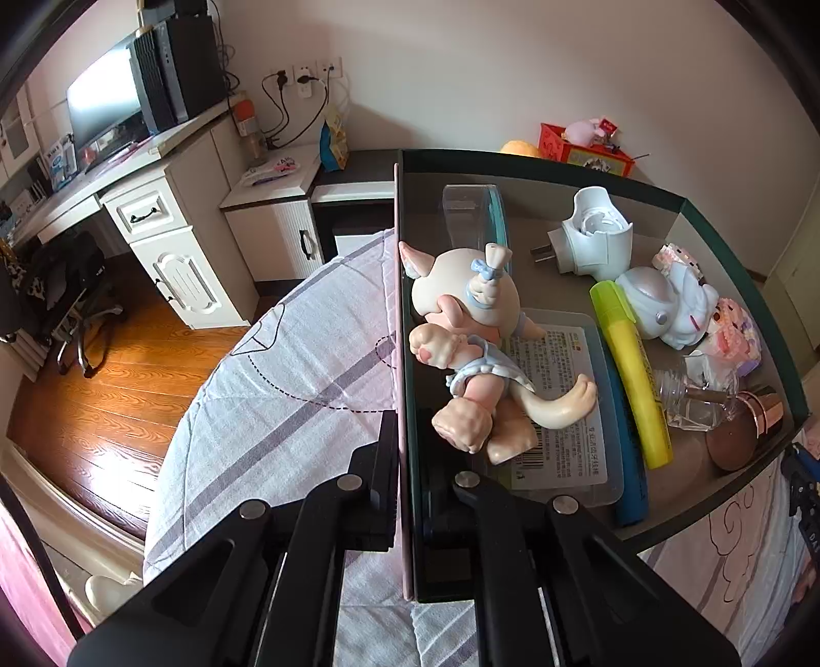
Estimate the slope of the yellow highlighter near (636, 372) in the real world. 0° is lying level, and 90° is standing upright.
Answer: 4 deg.
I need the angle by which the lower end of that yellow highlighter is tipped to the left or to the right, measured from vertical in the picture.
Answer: 18 deg right.
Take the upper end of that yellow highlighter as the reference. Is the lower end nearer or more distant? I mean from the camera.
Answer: Nearer.
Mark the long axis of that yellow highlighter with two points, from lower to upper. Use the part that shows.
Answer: (659, 466) and (600, 281)
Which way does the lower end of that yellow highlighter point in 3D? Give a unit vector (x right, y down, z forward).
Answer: x=0.06, y=0.85, z=-0.52
